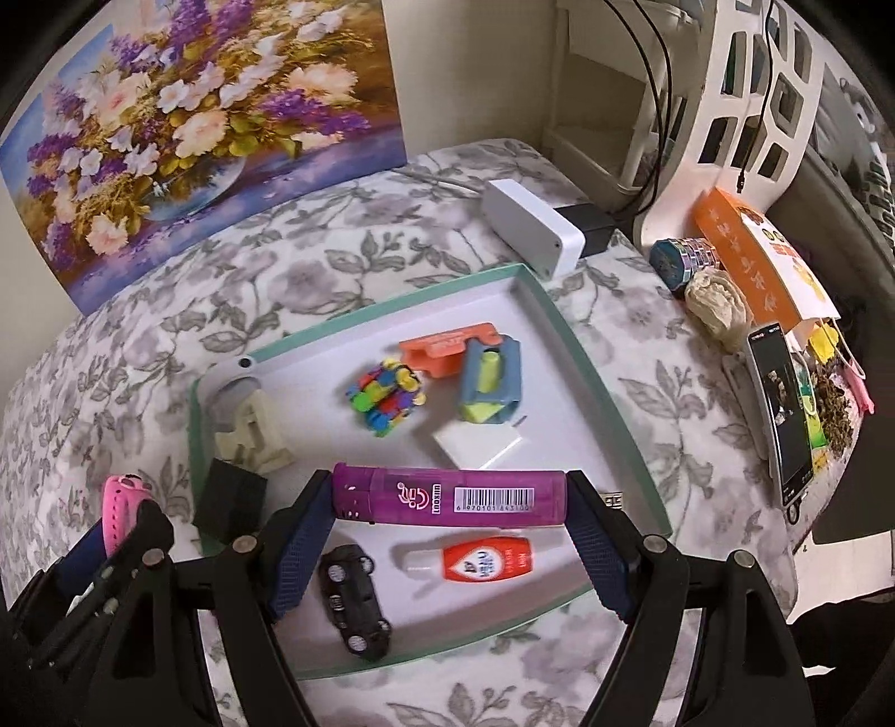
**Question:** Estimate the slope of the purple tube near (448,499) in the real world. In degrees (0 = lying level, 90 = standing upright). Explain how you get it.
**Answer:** Ends: right (566,501); left (331,488)
Axis, left to right (right, down, forward): (1.00, 0.06, -0.01)
Up: (-0.02, -0.48, -0.87)
Result: 2°

